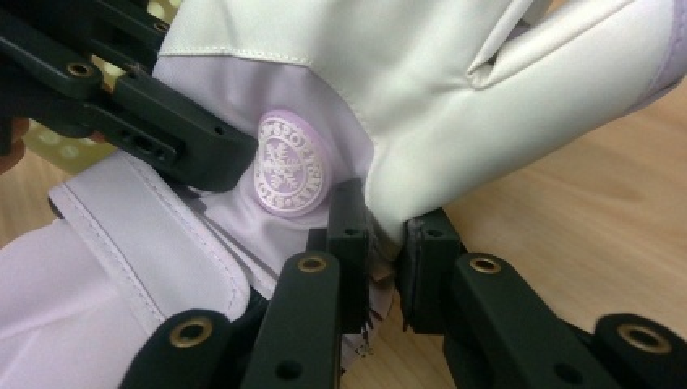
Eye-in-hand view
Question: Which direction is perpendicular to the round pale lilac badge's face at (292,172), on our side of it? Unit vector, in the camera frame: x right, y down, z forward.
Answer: x=0.06, y=0.38, z=-0.92

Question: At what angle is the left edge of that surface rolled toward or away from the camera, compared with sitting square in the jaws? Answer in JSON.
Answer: {"direction": "toward", "degrees": 3}

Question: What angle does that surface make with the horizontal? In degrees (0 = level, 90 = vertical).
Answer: 57°.

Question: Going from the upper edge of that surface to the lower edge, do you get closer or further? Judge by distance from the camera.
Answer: Further.

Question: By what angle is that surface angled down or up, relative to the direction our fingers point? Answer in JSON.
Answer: {"direction": "down", "degrees": 5}

